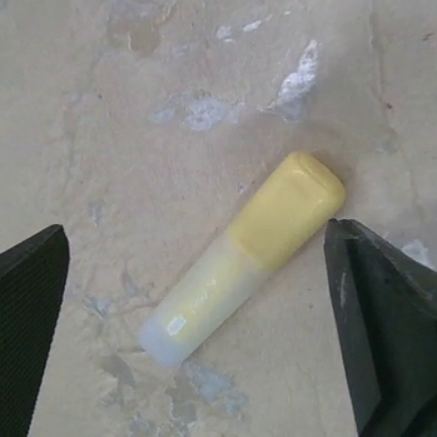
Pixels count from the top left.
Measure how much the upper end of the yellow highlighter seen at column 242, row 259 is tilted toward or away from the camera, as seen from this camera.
40 deg toward
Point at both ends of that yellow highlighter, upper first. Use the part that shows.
column 326, row 168 and column 152, row 356
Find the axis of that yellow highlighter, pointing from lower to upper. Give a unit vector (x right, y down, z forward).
(0.52, -0.62, -0.59)
